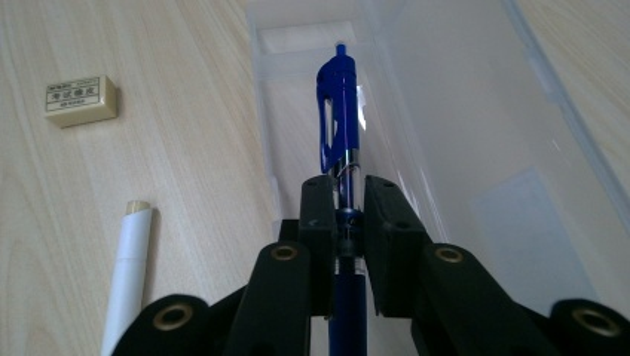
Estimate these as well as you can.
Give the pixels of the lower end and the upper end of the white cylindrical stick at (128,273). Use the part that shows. (114,354) and (140,201)
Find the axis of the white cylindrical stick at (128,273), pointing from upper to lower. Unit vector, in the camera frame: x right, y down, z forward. [0.02, 0.94, -0.35]
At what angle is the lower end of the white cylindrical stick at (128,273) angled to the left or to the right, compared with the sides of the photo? 10 degrees left
